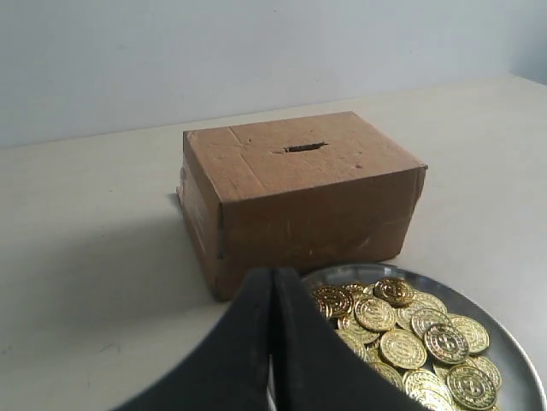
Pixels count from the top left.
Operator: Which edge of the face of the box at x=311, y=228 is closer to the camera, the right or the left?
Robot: left
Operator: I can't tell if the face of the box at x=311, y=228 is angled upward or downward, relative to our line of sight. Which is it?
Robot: down
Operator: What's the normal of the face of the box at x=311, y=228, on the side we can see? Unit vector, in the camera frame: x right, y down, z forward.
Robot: (0.39, 0.53, -0.75)
